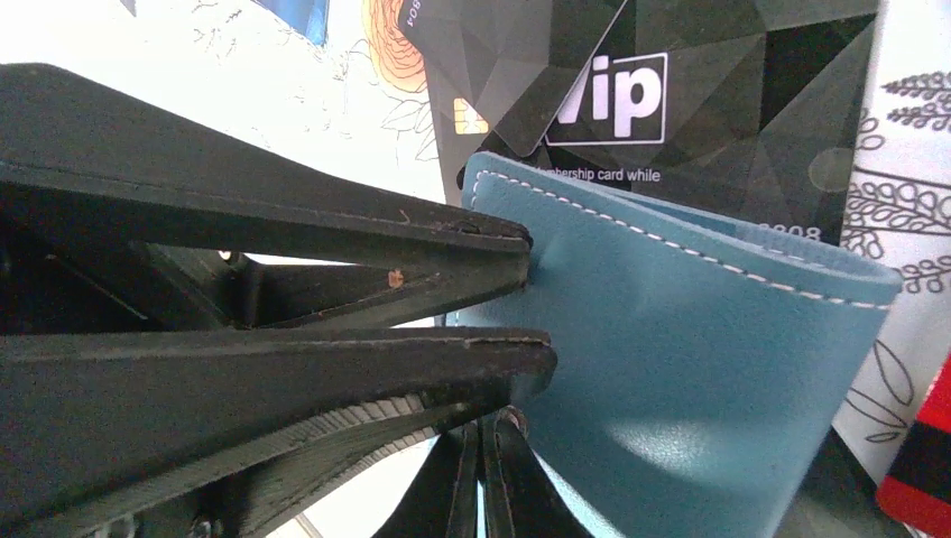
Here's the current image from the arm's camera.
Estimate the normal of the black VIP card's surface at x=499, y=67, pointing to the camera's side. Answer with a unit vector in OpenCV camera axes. (-0.70, 0.25, -0.67)
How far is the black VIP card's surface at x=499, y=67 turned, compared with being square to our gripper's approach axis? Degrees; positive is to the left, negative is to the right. 43
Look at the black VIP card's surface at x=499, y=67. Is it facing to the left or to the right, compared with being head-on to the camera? to the left
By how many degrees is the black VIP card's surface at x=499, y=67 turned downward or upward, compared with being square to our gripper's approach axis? upward by 6°
